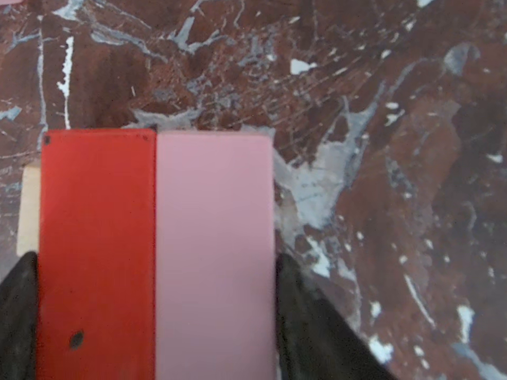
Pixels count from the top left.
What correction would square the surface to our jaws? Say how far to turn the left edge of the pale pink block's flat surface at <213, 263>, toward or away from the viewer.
turn it 1° toward the viewer

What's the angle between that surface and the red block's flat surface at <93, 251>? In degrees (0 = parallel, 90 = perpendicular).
2°

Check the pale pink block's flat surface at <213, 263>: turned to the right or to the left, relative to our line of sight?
to the right

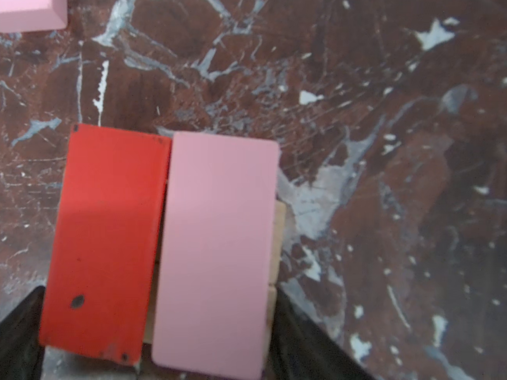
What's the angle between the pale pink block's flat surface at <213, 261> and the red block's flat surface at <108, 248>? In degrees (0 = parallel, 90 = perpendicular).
1°

